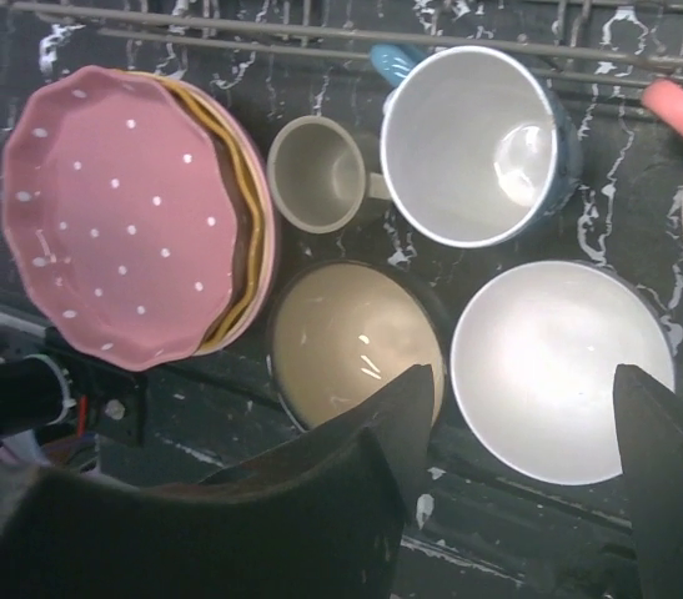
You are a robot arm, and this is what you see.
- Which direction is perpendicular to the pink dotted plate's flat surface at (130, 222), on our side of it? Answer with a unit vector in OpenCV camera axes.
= x=-0.54, y=0.17, z=-0.82
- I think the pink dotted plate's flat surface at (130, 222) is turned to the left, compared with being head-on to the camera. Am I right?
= yep
